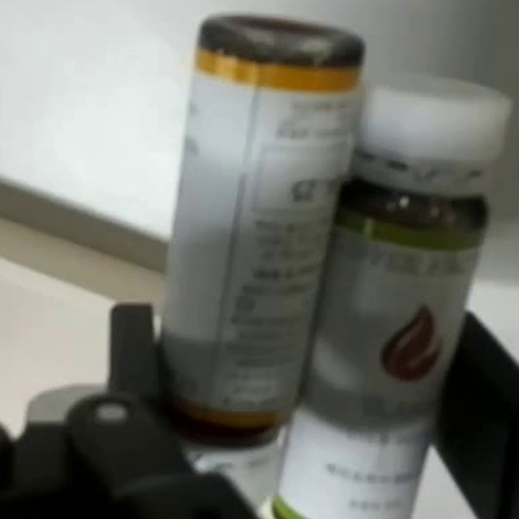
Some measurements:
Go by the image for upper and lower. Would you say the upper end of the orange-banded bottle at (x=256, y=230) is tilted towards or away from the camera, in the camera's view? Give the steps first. Ends: upper (x=294, y=20); lower (x=219, y=436)
Axis, lower to upper (right, down, forward): x=0.17, y=-0.94, z=-0.30
Result: Towards
